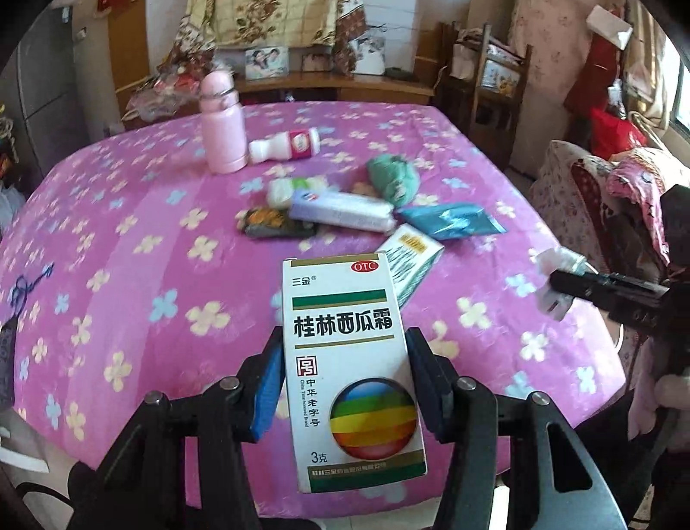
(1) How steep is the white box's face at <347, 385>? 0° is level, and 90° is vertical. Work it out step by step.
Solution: Normal (right, down, forward): (0.04, -0.54, -0.84)
Up: (0.06, -0.65, -0.76)
Result: 8 degrees
